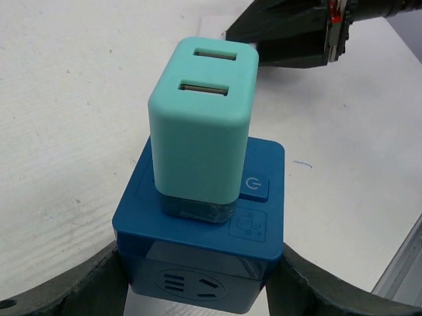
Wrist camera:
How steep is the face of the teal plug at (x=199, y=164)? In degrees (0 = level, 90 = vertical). 77 deg
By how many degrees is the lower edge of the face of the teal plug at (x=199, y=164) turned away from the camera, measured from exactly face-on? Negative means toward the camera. 43
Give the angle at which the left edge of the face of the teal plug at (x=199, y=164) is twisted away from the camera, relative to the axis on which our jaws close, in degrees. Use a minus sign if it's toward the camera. 6
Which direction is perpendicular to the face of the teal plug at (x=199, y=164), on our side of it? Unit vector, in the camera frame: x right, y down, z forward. (-0.10, 0.66, -0.74)
